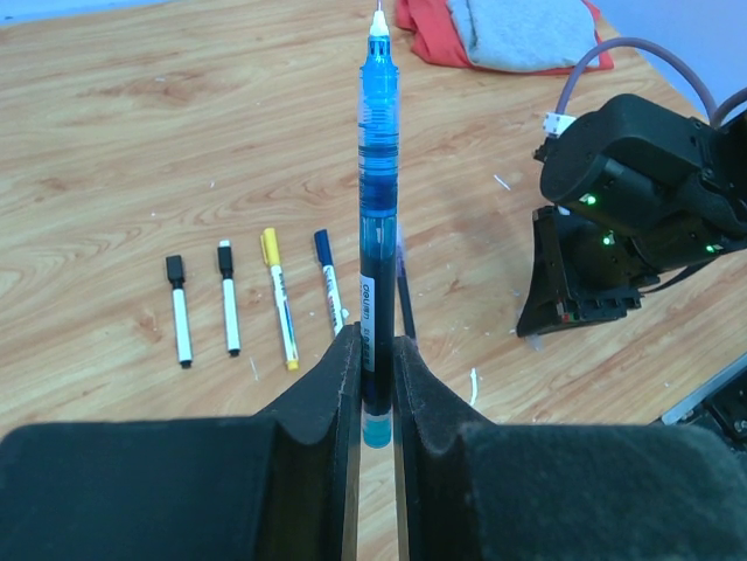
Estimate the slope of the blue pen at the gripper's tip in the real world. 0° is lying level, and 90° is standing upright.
48°.

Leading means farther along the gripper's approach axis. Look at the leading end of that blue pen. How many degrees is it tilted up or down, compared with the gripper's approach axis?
Up by 62°.

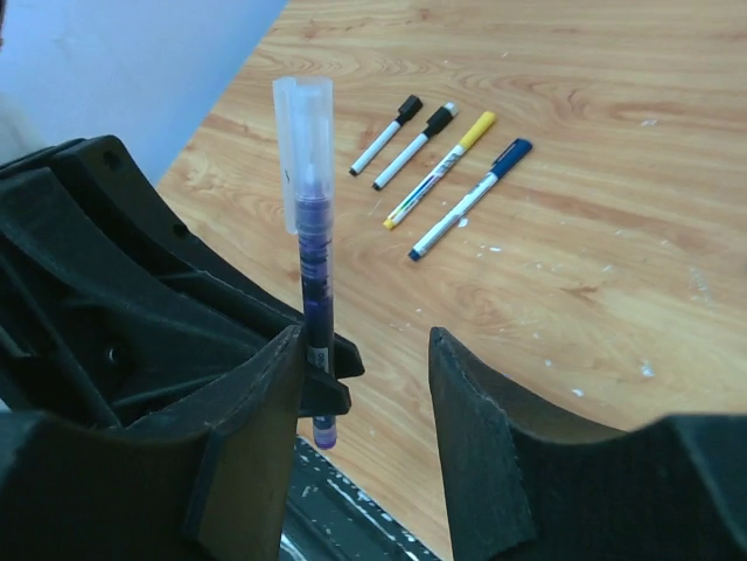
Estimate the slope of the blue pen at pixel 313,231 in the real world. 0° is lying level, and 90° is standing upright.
52°.

